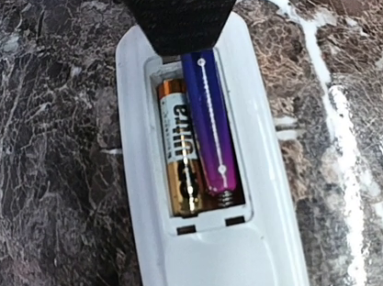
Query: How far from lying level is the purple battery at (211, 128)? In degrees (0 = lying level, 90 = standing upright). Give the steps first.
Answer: Ends: lower (226, 205); upper (197, 52)
Axis, upper to lower (right, down, forward): [0.17, 0.97, -0.18]
Up: [-0.15, -0.29, -0.94]
Result: 8 degrees
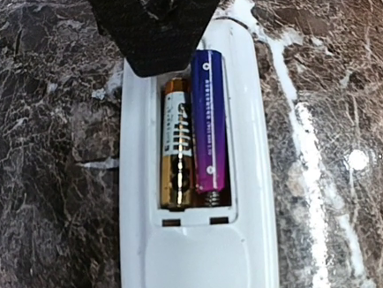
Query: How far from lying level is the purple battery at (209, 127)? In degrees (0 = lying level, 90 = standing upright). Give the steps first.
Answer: Ends: upper (206, 50); lower (211, 205)
Axis, lower to upper (right, down, forward): [-0.02, -0.97, 0.22]
Up: [-0.06, -0.34, -0.94]
Result: 7 degrees
